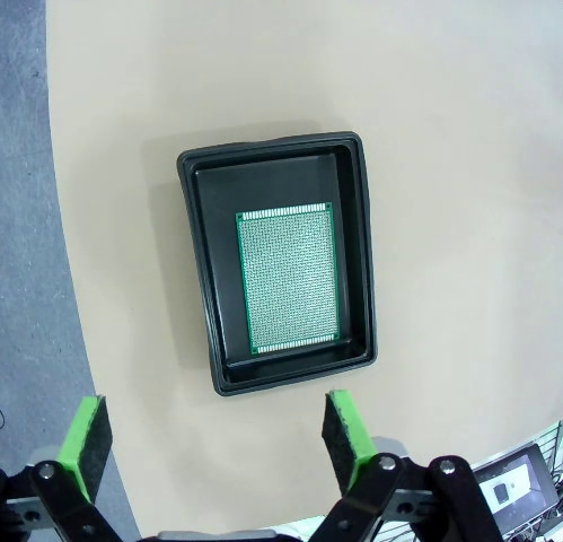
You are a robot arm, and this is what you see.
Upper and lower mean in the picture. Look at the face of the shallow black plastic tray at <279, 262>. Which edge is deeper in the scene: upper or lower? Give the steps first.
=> Normal (right, down, forward): [0.25, 0.21, -0.94]
Result: Lower.
